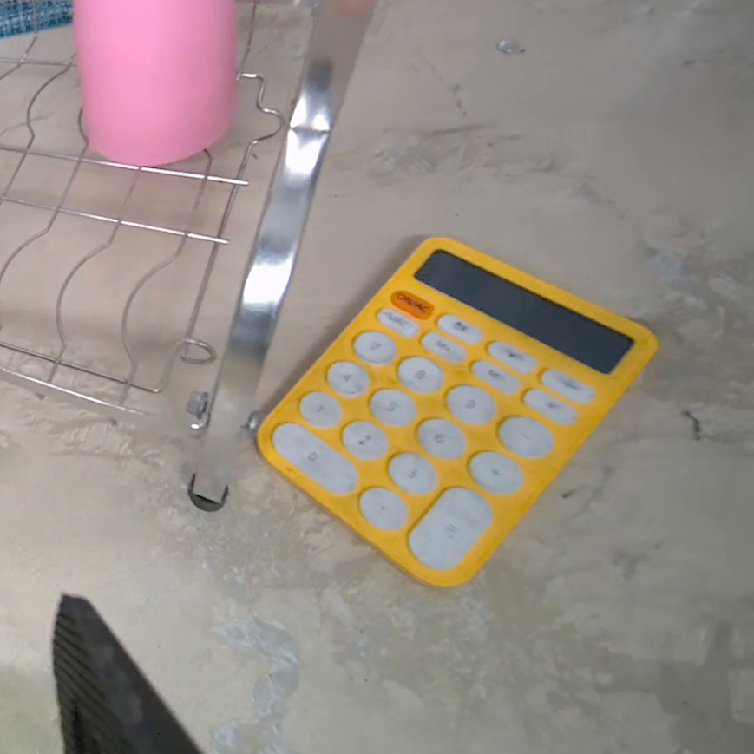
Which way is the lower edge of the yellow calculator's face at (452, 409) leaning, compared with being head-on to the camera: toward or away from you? Toward.
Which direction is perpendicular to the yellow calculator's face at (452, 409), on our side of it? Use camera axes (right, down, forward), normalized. [0.24, -0.41, -0.88]
